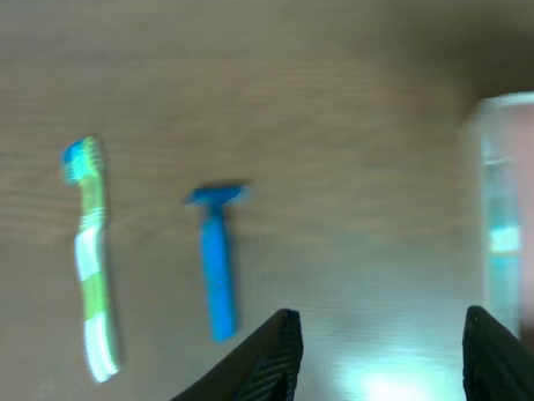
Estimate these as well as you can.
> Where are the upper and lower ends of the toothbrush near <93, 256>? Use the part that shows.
<85, 136> and <101, 382>
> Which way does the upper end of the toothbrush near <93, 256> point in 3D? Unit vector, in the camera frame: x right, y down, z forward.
(-0.08, -1.00, 0.03)
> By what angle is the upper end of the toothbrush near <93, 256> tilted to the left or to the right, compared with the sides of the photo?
4° to the left
